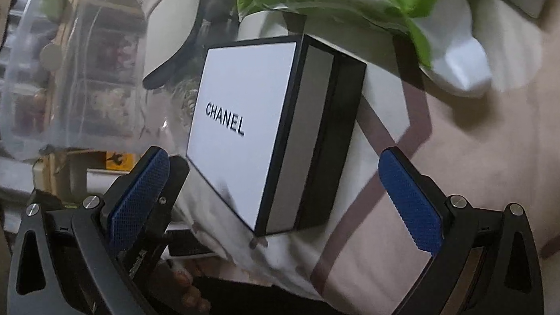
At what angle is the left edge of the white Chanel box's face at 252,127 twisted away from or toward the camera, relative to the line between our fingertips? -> 53° away
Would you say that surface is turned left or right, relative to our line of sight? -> left
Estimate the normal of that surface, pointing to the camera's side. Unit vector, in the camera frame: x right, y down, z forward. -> x=-0.78, y=0.01, z=-0.62
